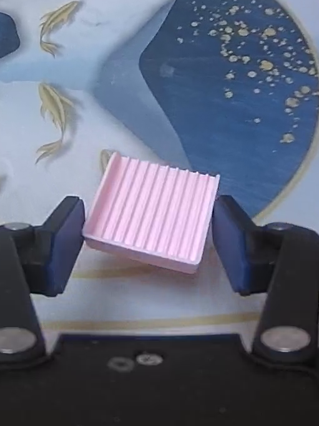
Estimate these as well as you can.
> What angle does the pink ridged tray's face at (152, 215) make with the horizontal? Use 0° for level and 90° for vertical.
4 degrees
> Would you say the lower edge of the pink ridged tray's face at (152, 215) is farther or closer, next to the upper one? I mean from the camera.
Closer
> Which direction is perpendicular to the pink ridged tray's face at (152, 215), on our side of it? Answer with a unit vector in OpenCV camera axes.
(0.03, -0.47, -0.88)
